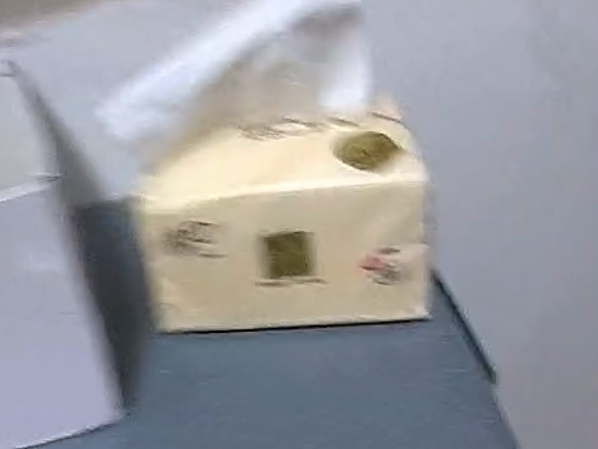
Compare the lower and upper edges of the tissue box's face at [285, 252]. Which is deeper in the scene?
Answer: The lower edge
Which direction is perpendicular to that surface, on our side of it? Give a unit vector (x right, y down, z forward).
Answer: [0.03, 0.51, -0.86]
